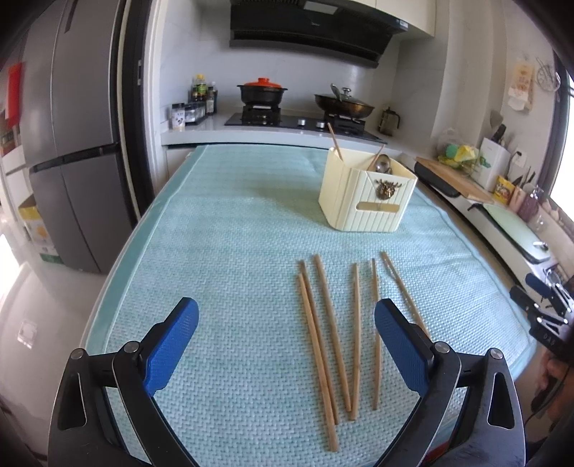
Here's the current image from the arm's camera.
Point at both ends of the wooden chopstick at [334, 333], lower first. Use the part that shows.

[349, 412] and [317, 254]

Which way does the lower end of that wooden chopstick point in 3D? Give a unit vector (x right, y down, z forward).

[0.06, 0.60, -0.80]

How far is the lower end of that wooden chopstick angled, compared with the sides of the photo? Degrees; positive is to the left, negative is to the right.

-11

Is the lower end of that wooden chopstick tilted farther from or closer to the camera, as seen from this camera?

closer

